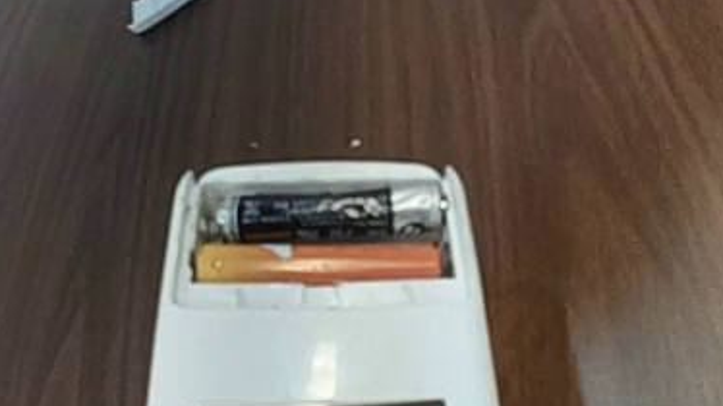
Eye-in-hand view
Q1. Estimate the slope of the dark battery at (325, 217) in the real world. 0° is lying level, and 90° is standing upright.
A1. 24°.

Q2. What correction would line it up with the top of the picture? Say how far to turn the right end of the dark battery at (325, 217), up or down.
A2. Turn it 2° down.

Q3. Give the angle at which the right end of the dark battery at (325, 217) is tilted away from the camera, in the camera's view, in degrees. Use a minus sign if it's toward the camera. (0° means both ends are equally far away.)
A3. -4

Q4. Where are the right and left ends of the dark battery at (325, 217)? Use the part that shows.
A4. (446, 212) and (205, 220)

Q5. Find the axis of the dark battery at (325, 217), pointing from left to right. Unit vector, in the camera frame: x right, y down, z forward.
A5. x=1.00, y=-0.04, z=-0.01

